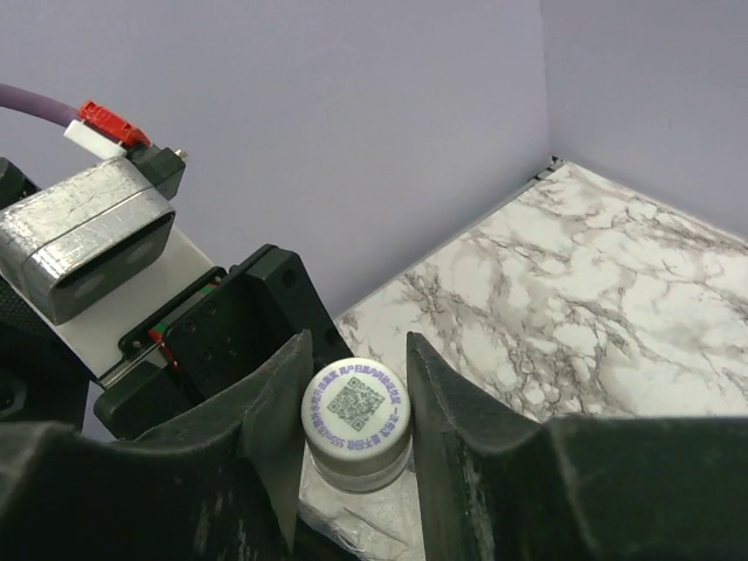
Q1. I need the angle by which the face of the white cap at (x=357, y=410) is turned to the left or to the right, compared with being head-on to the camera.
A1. left by 5 degrees

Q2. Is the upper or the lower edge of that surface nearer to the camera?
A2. lower

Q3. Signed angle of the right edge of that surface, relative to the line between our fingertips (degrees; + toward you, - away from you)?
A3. 2

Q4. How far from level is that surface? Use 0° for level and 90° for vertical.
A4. 18 degrees

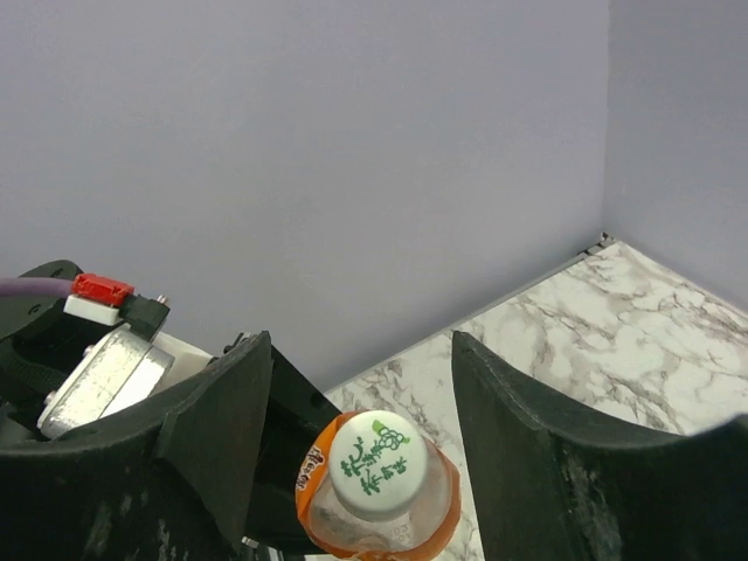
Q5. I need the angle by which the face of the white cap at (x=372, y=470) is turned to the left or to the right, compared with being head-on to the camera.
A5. left by 7 degrees

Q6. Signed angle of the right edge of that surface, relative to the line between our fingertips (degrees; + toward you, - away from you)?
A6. 5

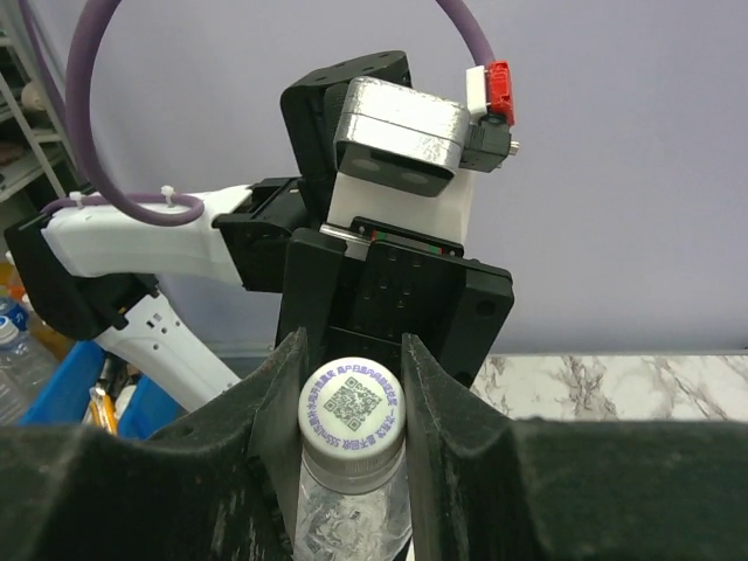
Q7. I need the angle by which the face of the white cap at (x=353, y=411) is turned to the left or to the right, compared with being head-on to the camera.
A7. 0 degrees

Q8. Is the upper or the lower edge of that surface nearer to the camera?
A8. lower

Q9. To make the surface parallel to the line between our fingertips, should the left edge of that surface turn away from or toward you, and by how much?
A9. turn it away from me by 3 degrees

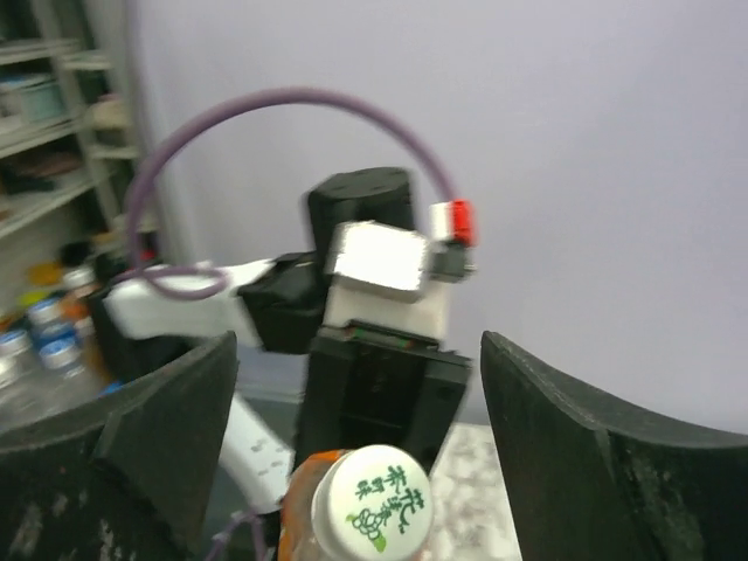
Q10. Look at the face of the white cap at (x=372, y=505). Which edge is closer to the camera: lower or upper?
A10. lower

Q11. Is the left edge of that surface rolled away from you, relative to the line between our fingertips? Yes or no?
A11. no

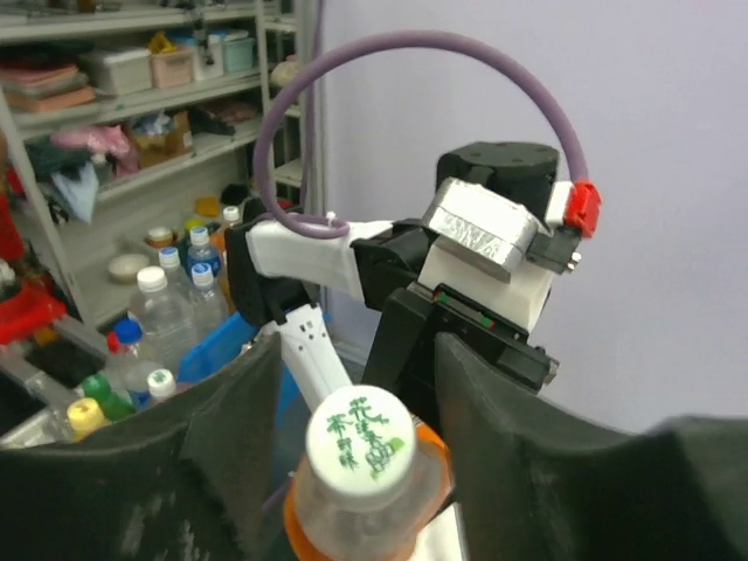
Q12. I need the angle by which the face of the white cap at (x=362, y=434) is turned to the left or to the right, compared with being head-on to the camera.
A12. right by 1 degree

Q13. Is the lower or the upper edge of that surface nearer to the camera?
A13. lower

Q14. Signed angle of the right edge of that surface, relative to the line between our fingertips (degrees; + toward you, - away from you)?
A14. -3

